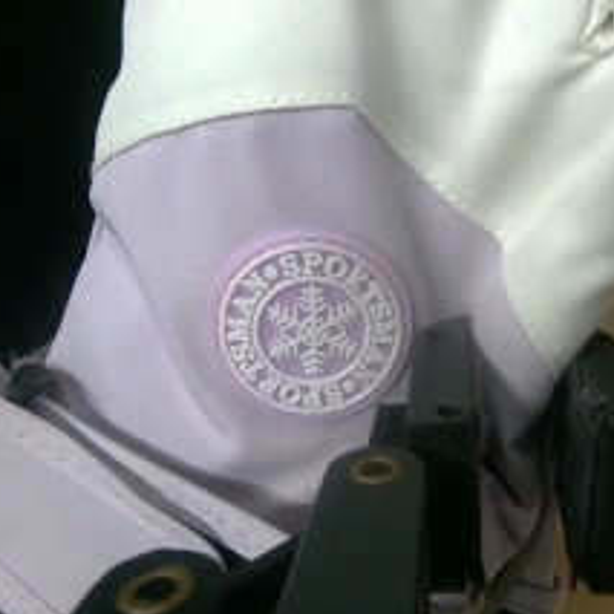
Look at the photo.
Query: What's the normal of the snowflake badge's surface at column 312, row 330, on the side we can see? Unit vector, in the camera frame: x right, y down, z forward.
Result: (-0.12, 0.23, -0.97)
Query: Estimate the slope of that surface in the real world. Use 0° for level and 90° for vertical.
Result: 53 deg
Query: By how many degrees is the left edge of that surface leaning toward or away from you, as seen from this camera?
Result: 7 deg away
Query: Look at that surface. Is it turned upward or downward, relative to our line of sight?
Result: down
